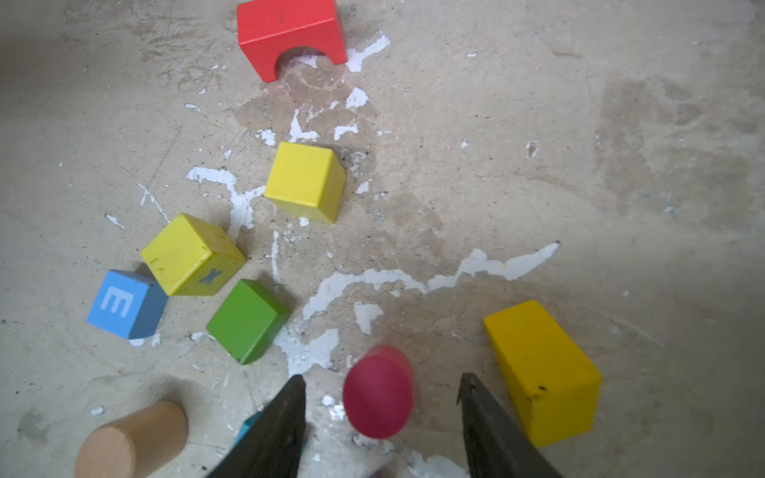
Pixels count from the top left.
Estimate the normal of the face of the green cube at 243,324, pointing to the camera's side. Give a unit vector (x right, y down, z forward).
[-0.12, -0.22, -0.97]

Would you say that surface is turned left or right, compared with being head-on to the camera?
left

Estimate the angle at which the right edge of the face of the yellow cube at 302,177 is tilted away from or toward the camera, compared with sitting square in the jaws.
8 deg toward

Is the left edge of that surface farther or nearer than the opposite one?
farther

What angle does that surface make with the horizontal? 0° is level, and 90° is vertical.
1 deg

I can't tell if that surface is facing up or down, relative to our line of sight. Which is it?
up

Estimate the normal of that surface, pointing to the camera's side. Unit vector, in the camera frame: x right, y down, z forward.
[-0.13, -0.21, -0.97]

